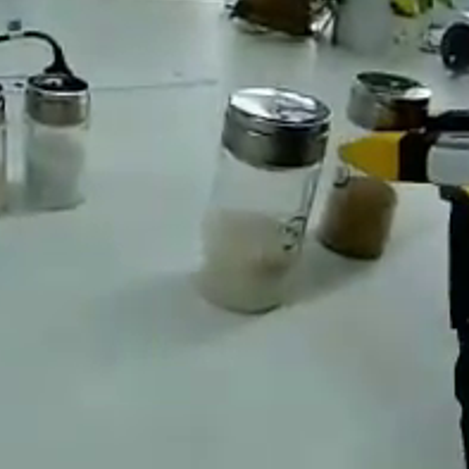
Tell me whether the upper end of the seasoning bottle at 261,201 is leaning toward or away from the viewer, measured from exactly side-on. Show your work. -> Ends: upper 283,90; lower 235,310
Axis, lower to upper (right, down, forward): x=0.16, y=-0.81, z=-0.56
Result: toward
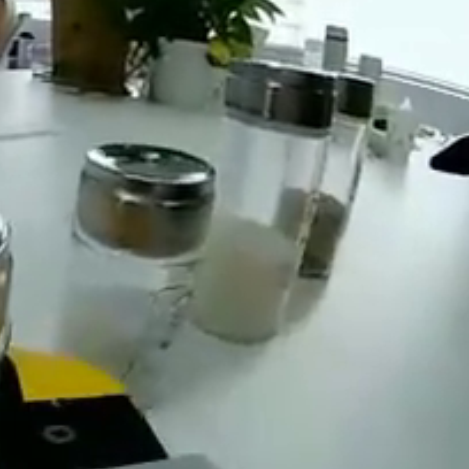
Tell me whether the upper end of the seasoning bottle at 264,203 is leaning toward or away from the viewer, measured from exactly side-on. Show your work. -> Ends: upper 284,64; lower 225,338
Axis, lower to upper (right, down, forward): x=0.22, y=-0.92, z=-0.33
Result: toward
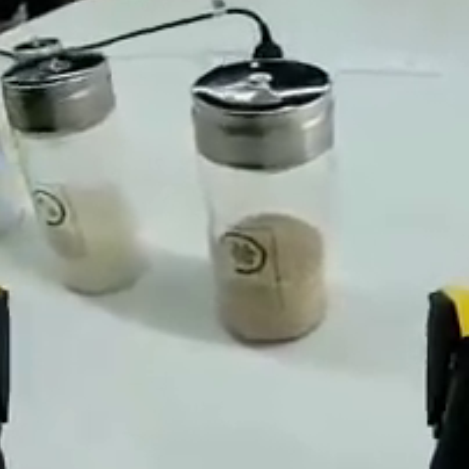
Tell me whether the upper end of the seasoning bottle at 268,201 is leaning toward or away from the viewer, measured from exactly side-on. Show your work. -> Ends: upper 263,62; lower 270,340
Axis, lower to upper (right, down, forward): x=-0.05, y=-0.79, z=-0.61
Result: toward
